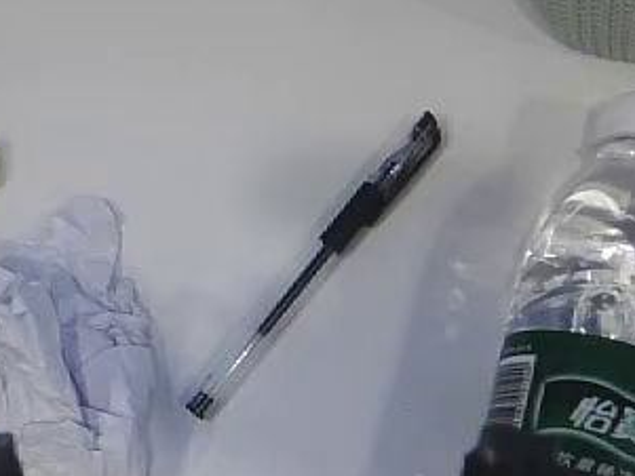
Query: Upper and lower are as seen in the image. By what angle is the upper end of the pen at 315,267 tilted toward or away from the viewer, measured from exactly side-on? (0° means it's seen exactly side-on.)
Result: Away by 4°
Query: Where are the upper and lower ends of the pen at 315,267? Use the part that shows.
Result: 439,121 and 193,412
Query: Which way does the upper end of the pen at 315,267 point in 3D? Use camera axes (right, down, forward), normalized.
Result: (0.64, -0.76, 0.10)
